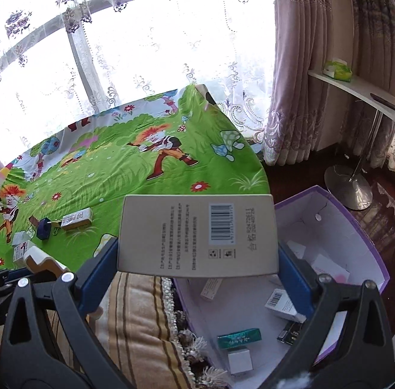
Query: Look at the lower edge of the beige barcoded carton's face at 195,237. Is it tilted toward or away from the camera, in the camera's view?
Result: Toward the camera
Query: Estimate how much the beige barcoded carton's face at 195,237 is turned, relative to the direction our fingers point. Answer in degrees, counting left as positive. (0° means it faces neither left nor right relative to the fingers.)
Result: 6
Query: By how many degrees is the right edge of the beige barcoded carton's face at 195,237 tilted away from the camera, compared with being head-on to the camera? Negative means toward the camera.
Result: -5
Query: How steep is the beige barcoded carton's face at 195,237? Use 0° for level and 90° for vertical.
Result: 20°
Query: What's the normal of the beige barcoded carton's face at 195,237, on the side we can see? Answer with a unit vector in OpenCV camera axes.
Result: (-0.07, -0.37, -0.93)
